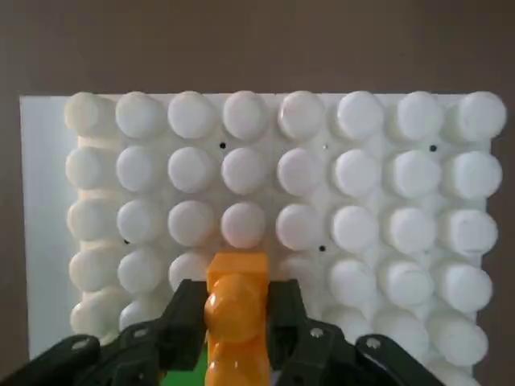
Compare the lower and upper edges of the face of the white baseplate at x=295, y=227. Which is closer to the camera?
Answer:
upper
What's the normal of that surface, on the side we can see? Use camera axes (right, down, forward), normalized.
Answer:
[-0.10, 0.07, -0.99]
